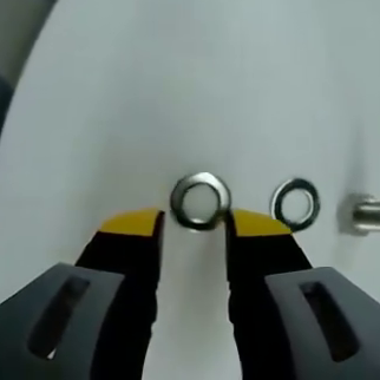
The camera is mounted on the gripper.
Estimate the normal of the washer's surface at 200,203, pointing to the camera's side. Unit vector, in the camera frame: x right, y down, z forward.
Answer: (0.05, 0.03, -1.00)
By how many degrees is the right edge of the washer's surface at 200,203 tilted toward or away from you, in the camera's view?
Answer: 5 degrees away
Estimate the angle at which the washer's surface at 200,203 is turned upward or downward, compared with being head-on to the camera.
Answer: 5 degrees down
